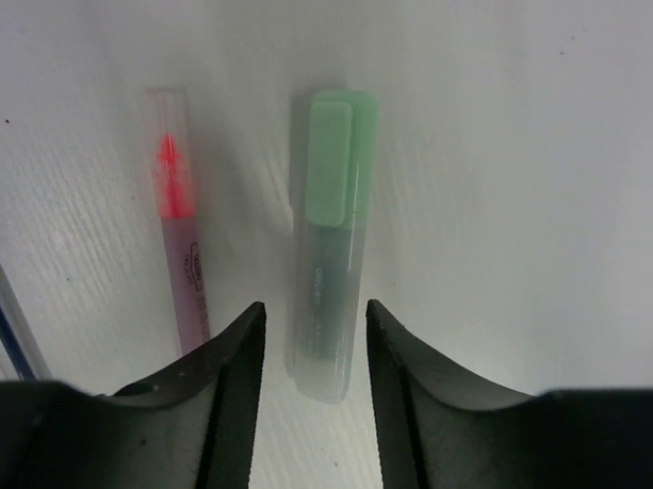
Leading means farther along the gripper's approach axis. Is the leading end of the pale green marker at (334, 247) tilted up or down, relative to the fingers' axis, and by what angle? 56° up
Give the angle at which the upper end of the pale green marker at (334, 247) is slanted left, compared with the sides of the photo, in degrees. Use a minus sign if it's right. -5
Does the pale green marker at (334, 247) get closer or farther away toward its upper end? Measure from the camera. closer
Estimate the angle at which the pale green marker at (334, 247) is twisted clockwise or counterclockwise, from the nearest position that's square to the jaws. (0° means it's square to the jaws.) 6° clockwise
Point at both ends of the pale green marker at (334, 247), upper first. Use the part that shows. (348, 90) and (320, 401)
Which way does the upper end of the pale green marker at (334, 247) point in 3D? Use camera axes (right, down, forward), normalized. (0.08, -0.97, -0.25)
